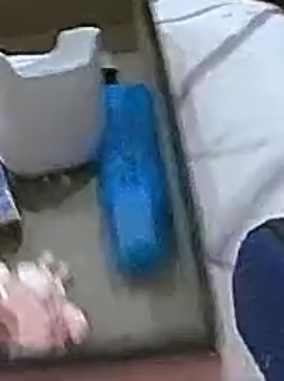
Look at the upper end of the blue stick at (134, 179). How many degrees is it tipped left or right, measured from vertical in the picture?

5° left

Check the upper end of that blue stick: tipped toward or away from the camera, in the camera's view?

away from the camera

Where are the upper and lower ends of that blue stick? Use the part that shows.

(125, 77) and (141, 280)

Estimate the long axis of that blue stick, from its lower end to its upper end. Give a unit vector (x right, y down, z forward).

[-0.07, -0.75, 0.66]

